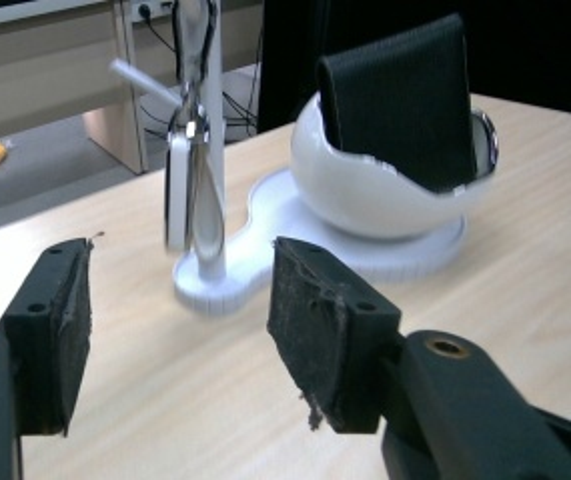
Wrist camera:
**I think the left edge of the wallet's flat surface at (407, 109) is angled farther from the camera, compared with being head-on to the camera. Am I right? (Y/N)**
N

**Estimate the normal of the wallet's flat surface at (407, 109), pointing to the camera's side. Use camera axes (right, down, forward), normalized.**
x=0.37, y=0.23, z=-0.90

